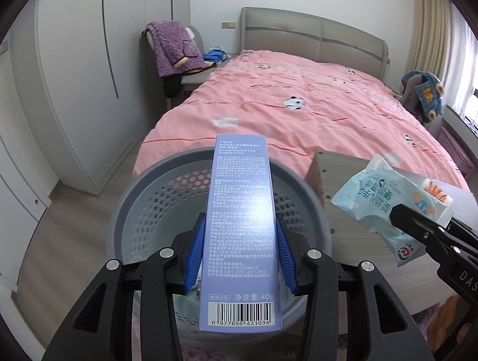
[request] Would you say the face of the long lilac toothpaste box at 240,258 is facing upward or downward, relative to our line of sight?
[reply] Upward.
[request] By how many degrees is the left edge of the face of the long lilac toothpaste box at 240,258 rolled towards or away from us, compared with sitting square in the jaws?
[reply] Towards us by 2°.
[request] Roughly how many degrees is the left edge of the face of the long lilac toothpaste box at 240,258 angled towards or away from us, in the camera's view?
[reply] Towards us by 3°.
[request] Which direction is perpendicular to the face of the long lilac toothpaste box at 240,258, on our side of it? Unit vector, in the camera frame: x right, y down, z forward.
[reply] x=0.05, y=-0.65, z=-0.76
